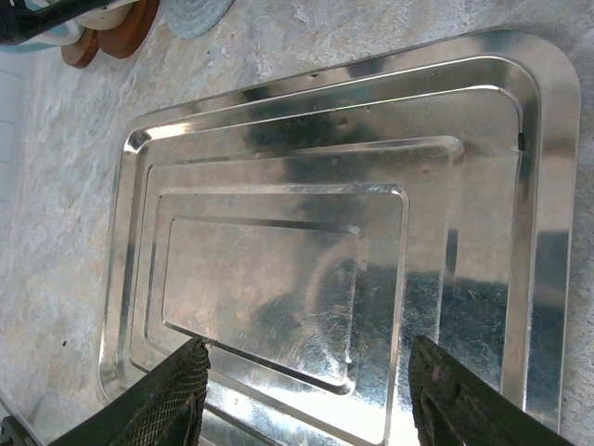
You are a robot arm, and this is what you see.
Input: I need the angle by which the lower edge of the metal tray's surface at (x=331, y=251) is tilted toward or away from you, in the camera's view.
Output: 2° toward
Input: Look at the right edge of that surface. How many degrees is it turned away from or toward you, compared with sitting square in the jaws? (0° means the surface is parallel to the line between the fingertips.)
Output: 36° toward
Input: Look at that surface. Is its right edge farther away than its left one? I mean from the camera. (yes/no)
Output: no
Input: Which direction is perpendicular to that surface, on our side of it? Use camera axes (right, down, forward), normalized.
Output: x=-0.61, y=-0.09, z=-0.78
